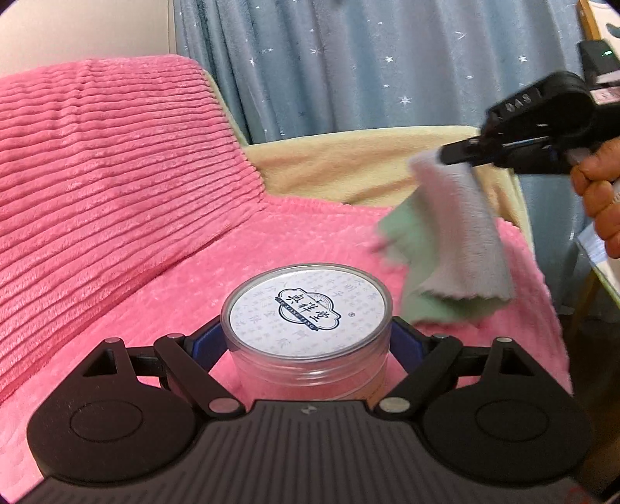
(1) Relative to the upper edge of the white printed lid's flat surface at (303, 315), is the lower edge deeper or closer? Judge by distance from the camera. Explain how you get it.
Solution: Normal (right, down, forward): x=-0.08, y=-0.86, z=-0.51
Result: closer
